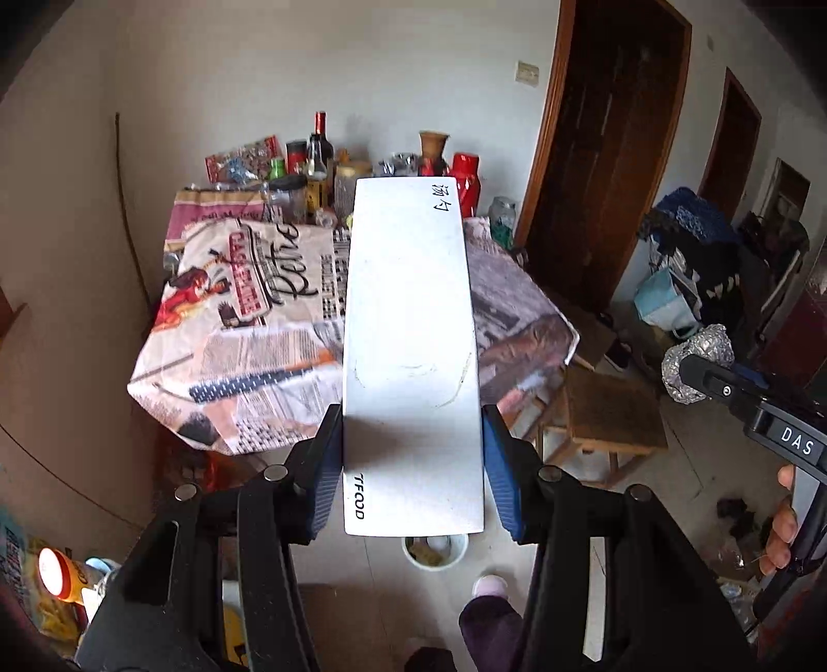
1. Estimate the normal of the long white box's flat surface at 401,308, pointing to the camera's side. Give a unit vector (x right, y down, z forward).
x=-0.02, y=-0.23, z=-0.97
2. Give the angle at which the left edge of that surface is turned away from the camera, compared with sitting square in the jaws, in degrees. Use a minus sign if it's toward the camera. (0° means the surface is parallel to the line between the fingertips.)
2
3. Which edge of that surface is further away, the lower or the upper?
Upper.
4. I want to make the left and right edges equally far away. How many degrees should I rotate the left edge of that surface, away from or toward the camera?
Turn it 3 deg toward the camera.
